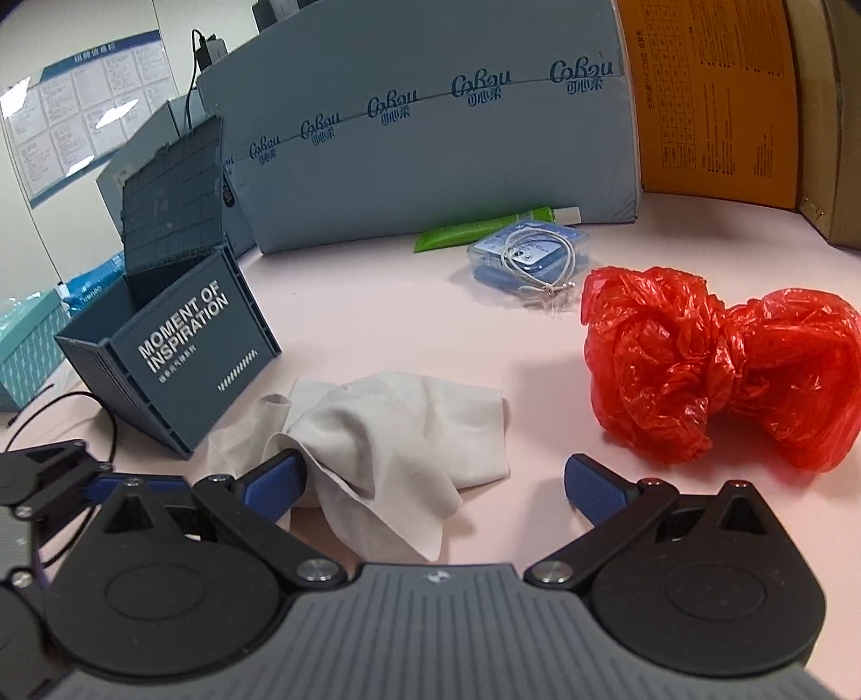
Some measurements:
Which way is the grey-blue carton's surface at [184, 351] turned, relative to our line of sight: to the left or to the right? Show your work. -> Normal (right, down, forward): (0.90, 0.06, -0.44)
Result: To the right.
